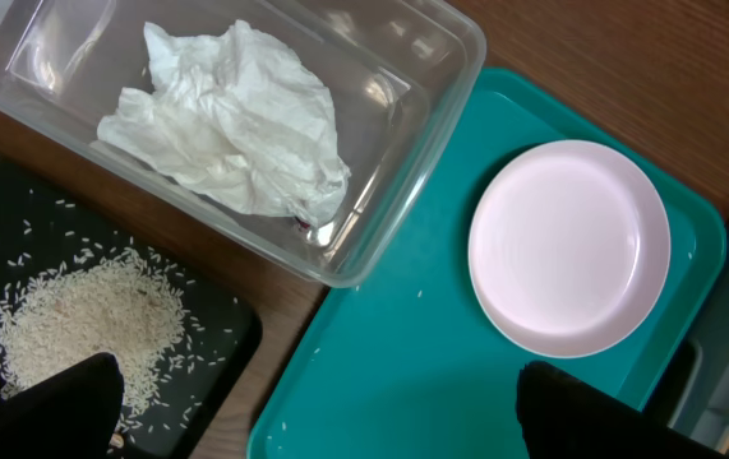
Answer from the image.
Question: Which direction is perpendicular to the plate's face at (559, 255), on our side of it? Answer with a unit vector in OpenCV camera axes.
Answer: [0.21, 0.04, -0.98]

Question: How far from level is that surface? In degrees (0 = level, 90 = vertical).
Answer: 1°

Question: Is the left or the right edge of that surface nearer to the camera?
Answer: the left edge

